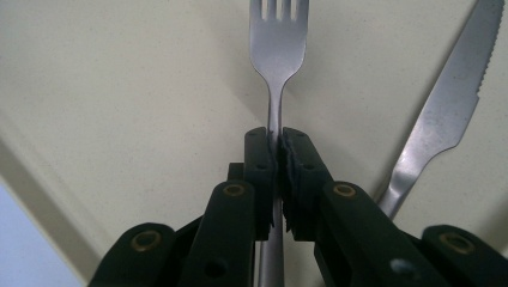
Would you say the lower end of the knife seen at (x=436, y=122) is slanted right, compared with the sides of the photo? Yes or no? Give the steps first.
Ends: lower (x=384, y=214); upper (x=507, y=0)
Result: no
